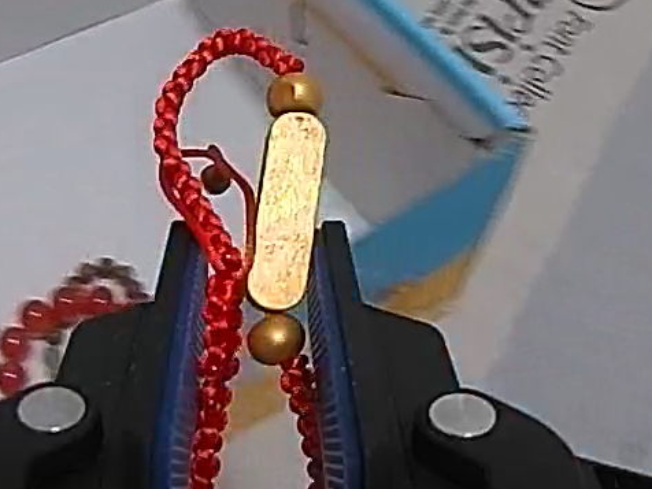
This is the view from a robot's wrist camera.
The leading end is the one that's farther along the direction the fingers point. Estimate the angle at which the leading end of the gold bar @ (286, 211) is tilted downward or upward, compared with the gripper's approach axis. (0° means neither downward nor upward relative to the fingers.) up by 45 degrees
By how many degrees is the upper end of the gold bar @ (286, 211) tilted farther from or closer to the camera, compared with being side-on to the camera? farther by 19 degrees
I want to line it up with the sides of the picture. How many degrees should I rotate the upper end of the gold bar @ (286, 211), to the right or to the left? turn it left by 8 degrees
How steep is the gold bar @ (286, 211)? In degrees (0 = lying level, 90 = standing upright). 14 degrees
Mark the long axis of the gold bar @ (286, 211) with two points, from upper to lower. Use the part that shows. (299, 111) and (272, 312)
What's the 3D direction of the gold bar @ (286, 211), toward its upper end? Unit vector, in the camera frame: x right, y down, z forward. x=0.11, y=-0.95, z=0.29
